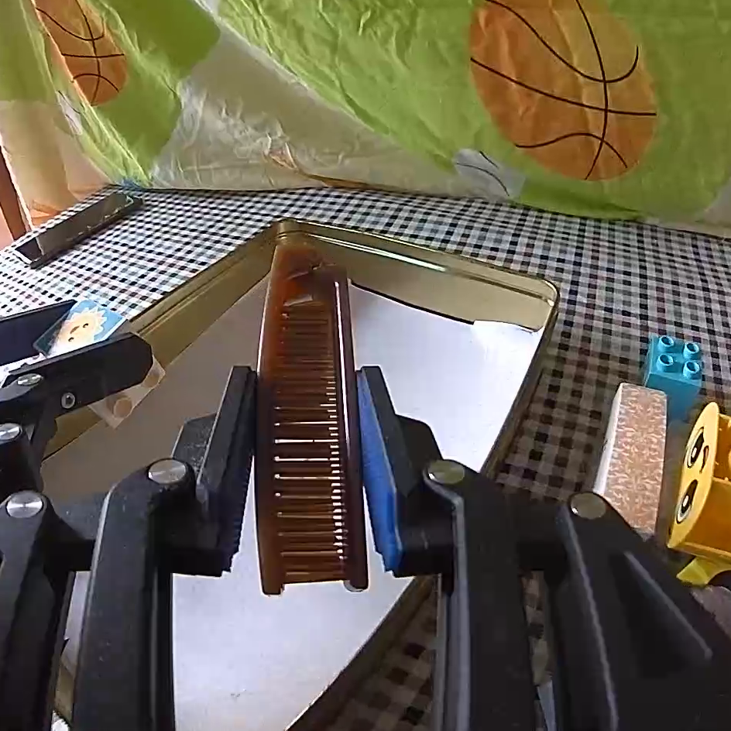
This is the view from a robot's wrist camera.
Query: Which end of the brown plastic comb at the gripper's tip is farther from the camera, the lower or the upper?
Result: upper
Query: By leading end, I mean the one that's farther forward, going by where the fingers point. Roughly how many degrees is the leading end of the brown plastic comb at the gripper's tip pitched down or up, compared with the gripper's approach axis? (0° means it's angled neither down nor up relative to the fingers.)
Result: 35° up
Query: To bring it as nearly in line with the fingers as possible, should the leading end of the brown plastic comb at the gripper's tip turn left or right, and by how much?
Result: turn it 1° right
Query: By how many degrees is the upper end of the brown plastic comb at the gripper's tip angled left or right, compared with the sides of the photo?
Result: 2° left
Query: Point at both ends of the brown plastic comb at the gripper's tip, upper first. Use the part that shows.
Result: [303, 235] and [312, 594]
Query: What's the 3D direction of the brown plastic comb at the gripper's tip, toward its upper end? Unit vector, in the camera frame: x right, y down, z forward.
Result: (-0.09, -0.89, 0.44)
